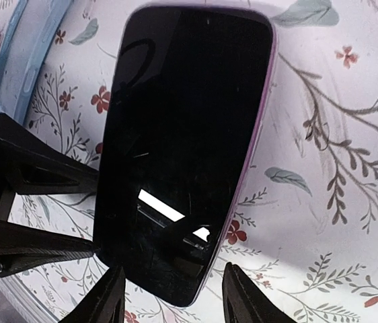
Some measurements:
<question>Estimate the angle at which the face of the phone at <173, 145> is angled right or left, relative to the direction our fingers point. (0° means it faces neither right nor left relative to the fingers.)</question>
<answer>Left by 28°.</answer>
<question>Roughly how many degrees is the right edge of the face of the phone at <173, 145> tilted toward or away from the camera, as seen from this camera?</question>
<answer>Toward by 26°.</answer>
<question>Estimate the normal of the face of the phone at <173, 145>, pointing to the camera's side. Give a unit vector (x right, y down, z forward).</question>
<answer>[-0.38, 0.16, -0.91]</answer>
